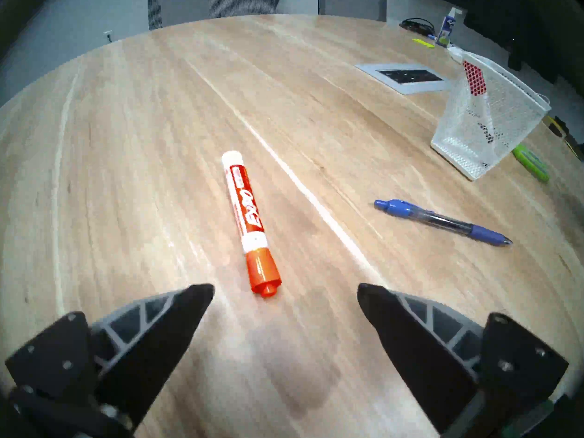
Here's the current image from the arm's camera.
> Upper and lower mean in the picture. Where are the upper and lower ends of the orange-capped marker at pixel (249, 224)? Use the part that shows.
(229, 151) and (270, 296)
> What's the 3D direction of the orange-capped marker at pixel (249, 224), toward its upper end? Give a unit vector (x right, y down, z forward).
[-0.32, -0.79, 0.51]
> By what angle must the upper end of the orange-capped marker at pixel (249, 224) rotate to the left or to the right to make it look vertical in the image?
turn it to the right by 16 degrees
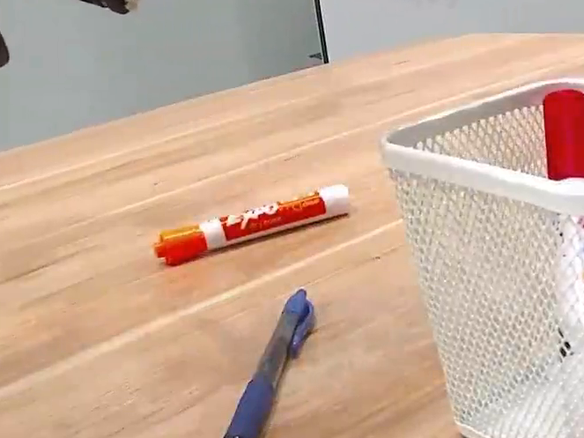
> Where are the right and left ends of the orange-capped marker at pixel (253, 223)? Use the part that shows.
(349, 196) and (154, 251)
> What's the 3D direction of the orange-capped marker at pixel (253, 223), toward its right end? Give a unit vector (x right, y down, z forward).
[0.93, -0.27, 0.26]
